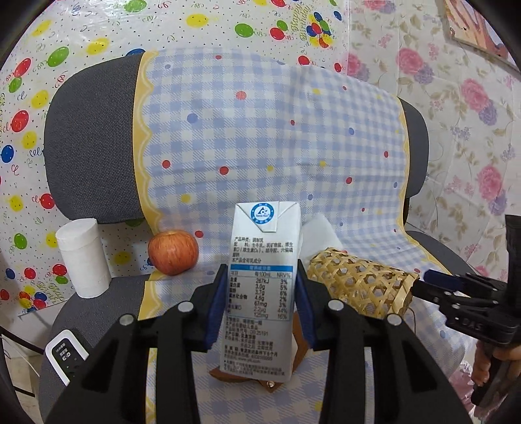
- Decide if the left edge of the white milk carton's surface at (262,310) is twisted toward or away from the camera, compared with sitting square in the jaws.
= away
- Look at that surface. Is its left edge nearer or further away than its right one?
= further away
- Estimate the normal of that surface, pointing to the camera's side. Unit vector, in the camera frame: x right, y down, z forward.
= [-0.22, -0.35, -0.91]
